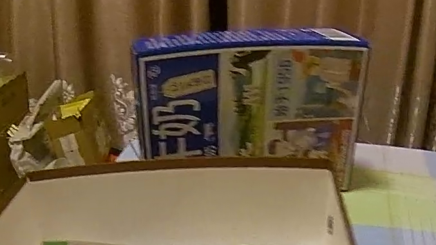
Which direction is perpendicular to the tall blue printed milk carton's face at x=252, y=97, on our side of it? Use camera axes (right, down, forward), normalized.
(0.22, 0.33, -0.92)
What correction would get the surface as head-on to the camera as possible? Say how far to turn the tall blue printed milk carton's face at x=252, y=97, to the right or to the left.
turn it 17 degrees to the left
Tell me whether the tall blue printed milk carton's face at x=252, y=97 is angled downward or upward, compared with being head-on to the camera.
downward
